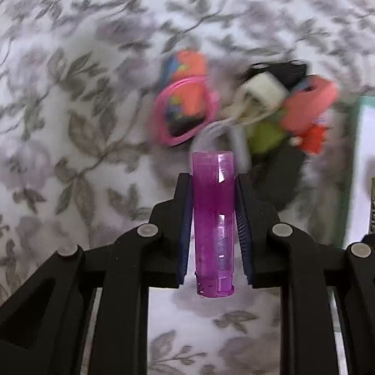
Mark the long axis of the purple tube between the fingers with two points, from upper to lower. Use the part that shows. (216,150) and (212,298)
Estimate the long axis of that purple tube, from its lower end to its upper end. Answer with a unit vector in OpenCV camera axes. [0.02, -0.98, -0.20]
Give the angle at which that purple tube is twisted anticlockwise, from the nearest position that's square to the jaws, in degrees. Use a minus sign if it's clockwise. -1
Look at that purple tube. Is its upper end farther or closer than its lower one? closer
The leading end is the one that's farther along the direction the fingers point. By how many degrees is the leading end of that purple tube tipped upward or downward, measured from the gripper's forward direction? 70° upward
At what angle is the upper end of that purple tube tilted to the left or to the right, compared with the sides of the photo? 2° to the right
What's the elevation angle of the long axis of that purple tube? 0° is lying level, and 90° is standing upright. 22°
